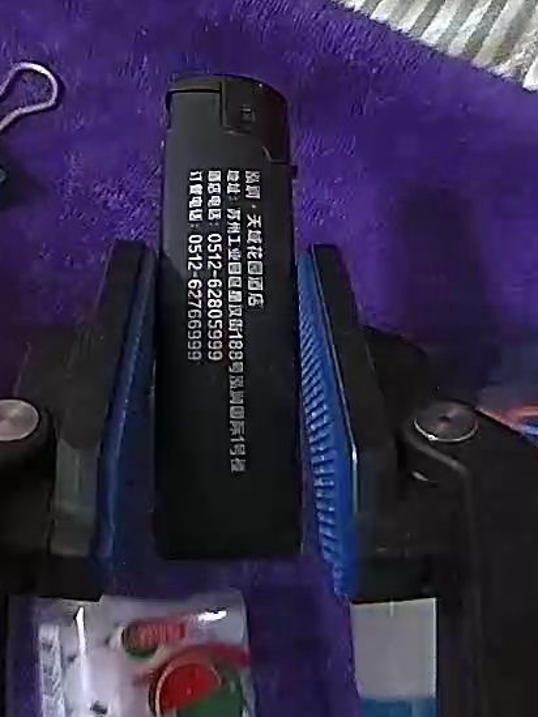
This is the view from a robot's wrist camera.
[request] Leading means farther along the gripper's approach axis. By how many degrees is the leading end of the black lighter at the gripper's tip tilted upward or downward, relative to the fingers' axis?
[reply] 37° up
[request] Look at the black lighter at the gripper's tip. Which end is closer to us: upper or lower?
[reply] lower
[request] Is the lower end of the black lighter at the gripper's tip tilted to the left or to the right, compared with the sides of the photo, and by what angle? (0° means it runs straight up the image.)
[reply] 2° left
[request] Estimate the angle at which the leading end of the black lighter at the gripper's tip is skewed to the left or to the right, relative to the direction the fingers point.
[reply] 2° right
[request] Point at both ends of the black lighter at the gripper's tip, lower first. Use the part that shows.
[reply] column 217, row 559 and column 234, row 76
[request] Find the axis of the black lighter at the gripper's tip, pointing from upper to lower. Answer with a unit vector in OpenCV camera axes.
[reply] x=-0.01, y=0.95, z=-0.30
